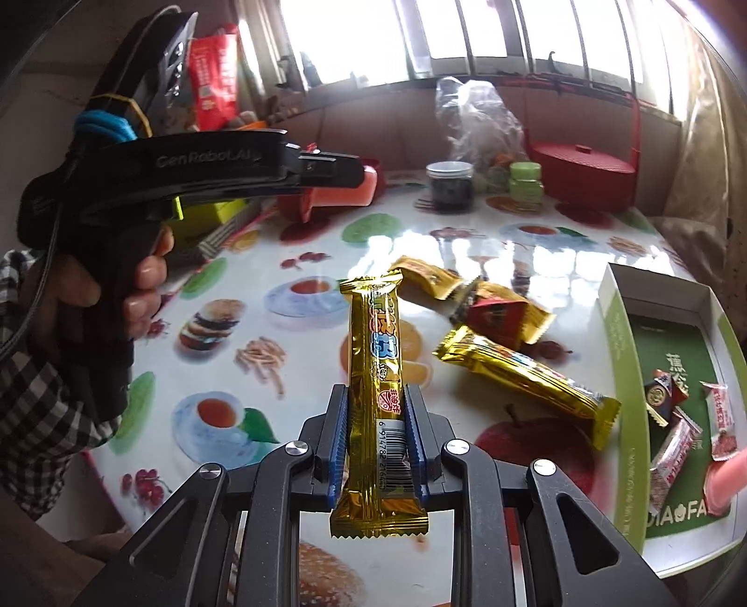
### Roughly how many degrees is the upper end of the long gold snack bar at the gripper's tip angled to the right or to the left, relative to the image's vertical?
To the left by 1 deg

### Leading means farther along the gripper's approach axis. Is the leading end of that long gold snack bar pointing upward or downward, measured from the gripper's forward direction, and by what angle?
Upward by 37 deg

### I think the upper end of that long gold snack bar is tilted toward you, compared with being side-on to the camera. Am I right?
Nope

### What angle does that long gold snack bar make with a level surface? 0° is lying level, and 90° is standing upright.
9 deg

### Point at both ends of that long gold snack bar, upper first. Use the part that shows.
[374, 271] and [377, 537]

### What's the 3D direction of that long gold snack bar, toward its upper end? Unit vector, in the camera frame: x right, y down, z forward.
[-0.01, -0.76, 0.65]

